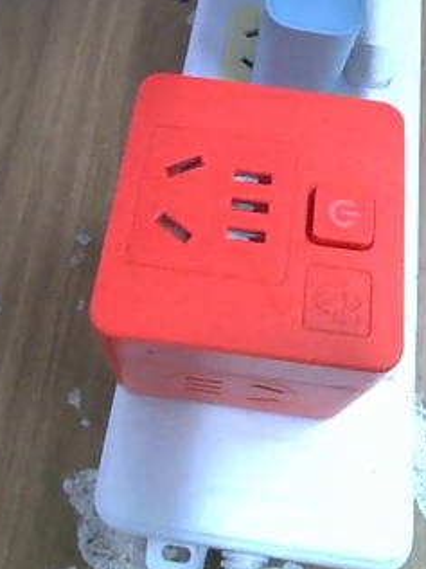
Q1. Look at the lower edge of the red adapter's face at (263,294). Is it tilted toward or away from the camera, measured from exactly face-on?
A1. Toward

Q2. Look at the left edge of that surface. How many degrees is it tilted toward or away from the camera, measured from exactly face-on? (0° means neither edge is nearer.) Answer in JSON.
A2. {"direction": "toward", "degrees": 6}

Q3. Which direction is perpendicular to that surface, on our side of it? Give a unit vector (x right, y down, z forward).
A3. x=0.03, y=-0.31, z=-0.95

